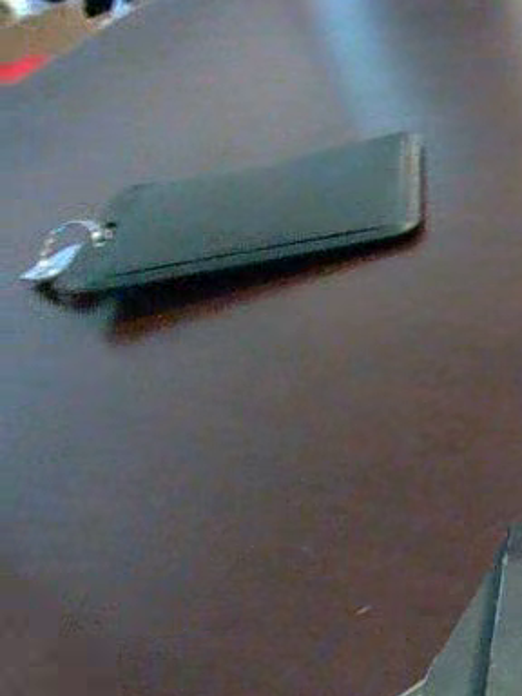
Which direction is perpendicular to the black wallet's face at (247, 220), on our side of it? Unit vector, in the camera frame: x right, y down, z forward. x=-0.41, y=-0.71, z=-0.57
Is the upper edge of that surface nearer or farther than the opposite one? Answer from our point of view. Farther.
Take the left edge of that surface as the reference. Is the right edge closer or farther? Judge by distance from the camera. Closer.
